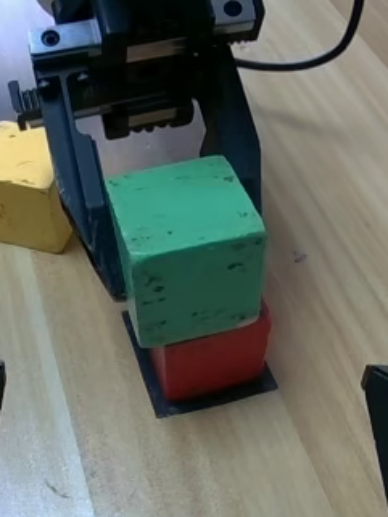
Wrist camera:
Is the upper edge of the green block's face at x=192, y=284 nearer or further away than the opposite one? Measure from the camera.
Nearer.
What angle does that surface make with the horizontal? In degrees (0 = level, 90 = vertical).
86°.
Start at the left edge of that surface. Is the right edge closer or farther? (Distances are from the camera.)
Farther.
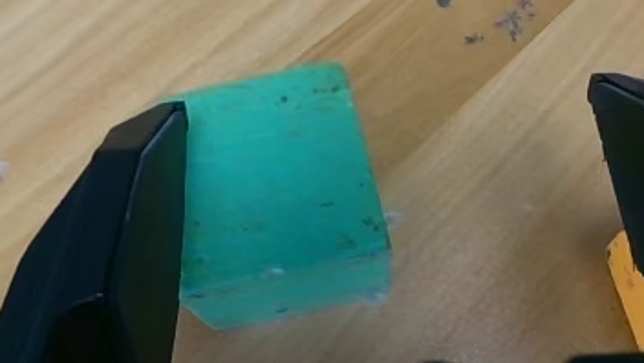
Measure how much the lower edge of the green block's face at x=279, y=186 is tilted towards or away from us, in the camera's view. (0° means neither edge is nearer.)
20° towards.
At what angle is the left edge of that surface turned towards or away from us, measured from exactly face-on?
8° away.
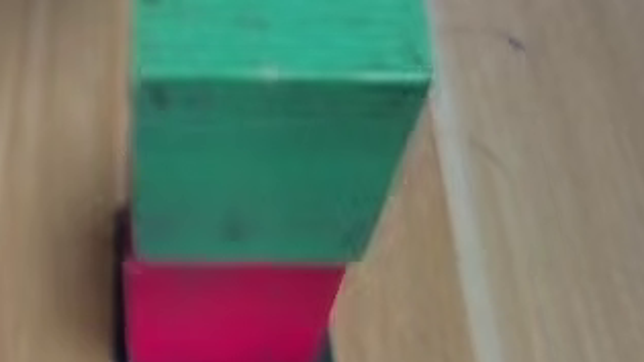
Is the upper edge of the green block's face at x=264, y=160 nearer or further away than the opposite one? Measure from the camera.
Nearer.
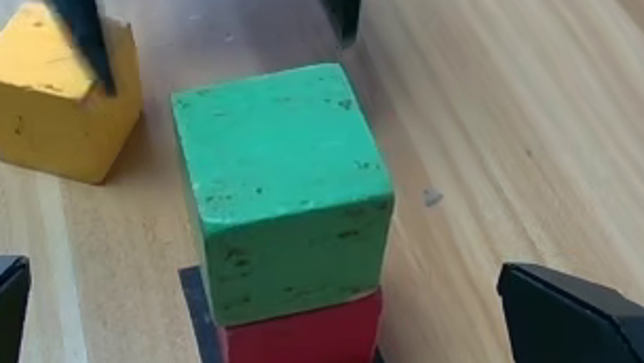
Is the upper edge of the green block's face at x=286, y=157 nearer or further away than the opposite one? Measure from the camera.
Further away.
